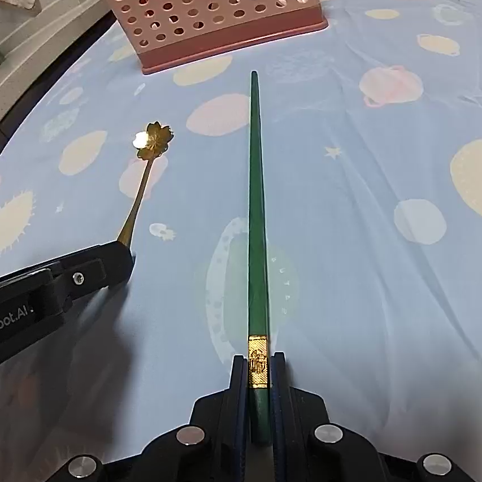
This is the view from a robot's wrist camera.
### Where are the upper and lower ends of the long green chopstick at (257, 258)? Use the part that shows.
(254, 71) and (260, 445)

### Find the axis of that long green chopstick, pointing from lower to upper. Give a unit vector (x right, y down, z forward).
(0.01, -0.81, 0.59)

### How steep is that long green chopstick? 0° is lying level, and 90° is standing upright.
1 degree

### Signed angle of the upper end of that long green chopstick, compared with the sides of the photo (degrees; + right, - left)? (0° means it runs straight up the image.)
-1

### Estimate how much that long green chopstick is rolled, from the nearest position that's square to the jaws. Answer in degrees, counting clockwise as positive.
-2

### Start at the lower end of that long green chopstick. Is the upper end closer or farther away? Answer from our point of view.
Farther away

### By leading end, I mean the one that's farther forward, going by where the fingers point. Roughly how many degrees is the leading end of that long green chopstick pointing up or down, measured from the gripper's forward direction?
46 degrees up

